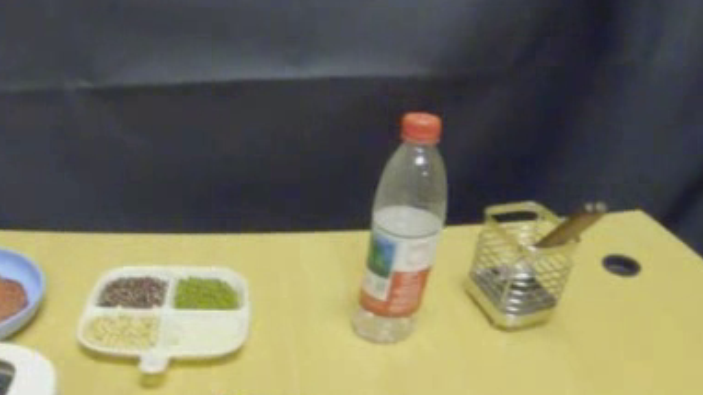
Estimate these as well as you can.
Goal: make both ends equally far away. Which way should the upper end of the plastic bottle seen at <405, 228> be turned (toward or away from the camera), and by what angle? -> Turn it away from the camera by 17°
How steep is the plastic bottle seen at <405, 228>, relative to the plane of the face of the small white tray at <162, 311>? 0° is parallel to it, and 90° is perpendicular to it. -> 79°
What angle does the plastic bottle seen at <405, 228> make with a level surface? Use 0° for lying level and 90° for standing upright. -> 79°
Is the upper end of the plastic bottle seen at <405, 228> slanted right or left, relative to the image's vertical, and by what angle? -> Right by 9°
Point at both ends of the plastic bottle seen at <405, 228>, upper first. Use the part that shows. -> <418, 113> and <381, 342>
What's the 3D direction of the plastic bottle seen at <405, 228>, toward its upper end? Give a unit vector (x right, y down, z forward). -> x=0.09, y=-0.97, z=-0.24
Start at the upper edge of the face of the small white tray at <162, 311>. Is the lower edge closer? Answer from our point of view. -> Yes
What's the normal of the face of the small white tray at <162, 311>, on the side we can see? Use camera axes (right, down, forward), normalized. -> x=0.07, y=-0.91, z=-0.42
